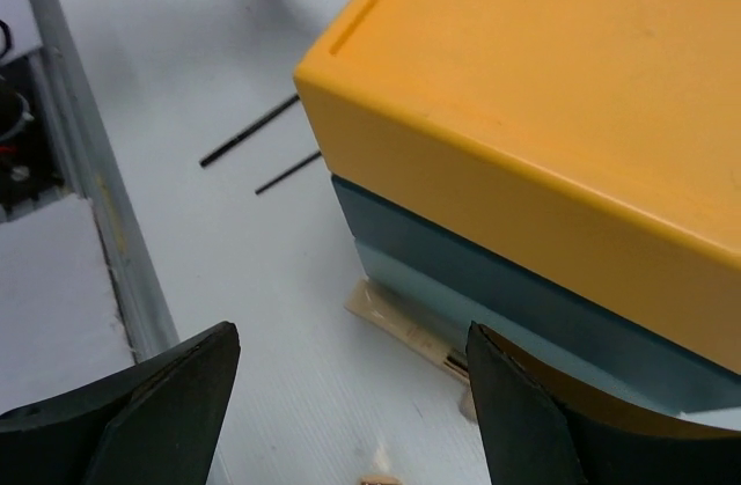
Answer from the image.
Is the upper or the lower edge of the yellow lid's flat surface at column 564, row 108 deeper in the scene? The upper edge
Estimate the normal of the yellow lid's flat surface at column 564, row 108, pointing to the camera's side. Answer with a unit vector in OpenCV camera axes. [-0.13, -0.44, -0.89]
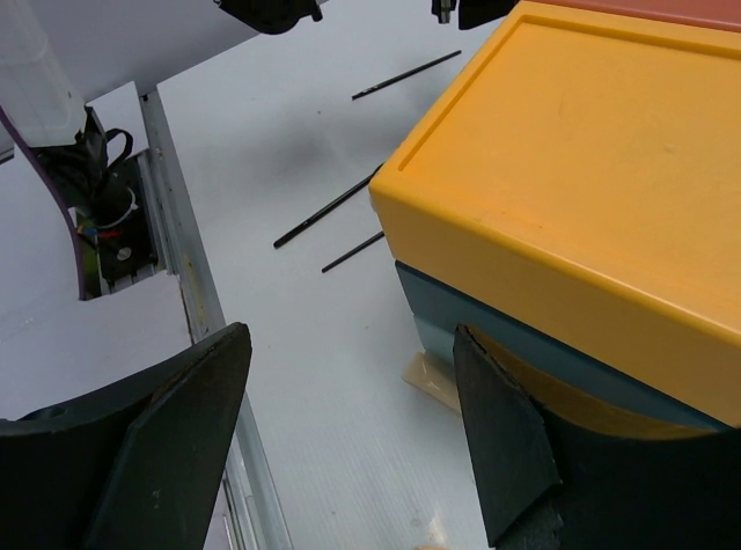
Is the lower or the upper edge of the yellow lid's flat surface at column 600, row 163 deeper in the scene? The upper edge
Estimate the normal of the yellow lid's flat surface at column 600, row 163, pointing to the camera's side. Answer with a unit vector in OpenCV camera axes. [-0.22, -0.50, -0.84]
